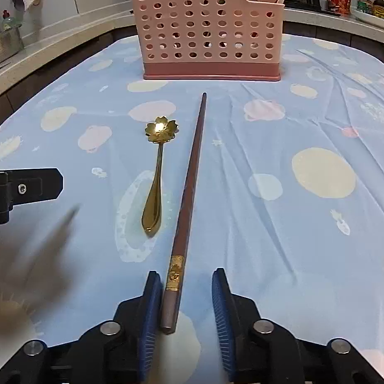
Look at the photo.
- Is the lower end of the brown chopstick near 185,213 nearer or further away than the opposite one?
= Nearer.
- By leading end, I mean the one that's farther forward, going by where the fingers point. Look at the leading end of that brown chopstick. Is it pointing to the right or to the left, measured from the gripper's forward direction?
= Right.
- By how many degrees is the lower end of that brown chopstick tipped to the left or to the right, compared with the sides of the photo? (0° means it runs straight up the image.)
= Left by 9 degrees.
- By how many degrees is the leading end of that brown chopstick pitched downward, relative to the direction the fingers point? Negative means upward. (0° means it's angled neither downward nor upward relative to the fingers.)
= -36
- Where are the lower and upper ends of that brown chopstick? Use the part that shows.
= 165,333 and 205,93
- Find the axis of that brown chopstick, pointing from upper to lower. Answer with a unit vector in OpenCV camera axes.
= x=-0.11, y=0.70, z=-0.70
